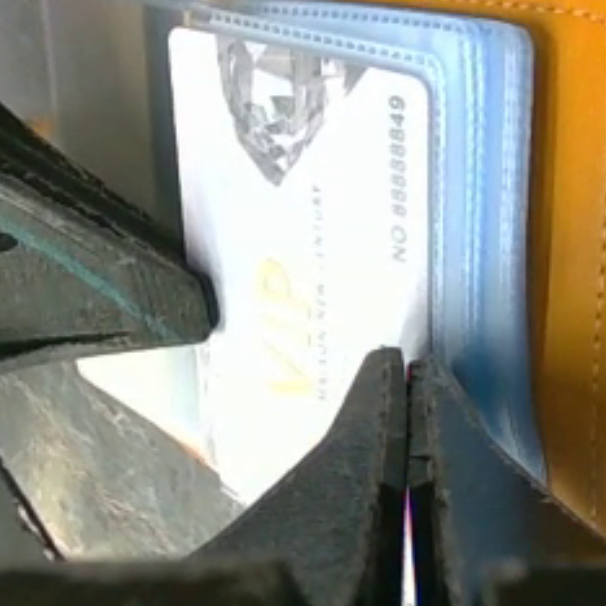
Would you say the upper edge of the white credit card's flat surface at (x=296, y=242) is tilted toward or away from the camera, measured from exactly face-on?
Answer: Toward.
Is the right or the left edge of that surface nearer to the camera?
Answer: Right.
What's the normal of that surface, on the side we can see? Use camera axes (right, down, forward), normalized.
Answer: x=-0.75, y=0.29, z=-0.59
